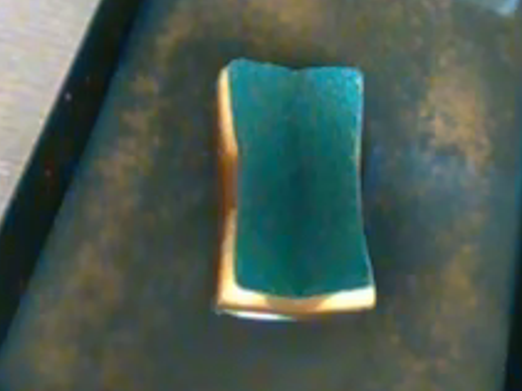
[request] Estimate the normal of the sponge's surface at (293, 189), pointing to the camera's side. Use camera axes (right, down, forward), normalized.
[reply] (0.09, -0.37, -0.92)
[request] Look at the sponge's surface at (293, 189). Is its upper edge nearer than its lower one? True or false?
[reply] False
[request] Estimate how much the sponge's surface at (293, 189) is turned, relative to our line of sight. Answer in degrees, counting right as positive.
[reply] 8
